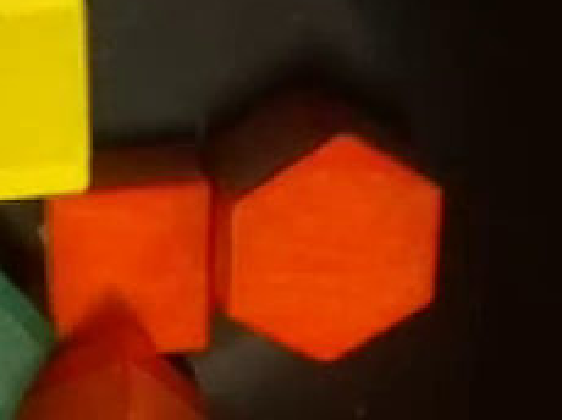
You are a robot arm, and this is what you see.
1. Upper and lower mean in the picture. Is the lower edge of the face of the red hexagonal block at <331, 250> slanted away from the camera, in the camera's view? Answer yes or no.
Yes
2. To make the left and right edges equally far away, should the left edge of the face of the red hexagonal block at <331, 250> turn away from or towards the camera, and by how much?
Turn it away from the camera by 15°
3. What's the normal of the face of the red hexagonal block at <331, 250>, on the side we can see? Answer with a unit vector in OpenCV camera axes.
[0.20, 0.45, -0.87]
